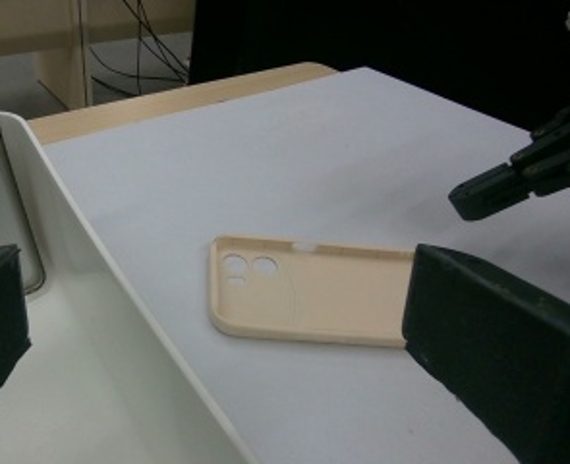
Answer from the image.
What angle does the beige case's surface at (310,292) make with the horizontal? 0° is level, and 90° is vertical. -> 1°
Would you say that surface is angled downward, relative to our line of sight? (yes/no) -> no
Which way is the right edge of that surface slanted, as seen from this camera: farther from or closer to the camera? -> farther
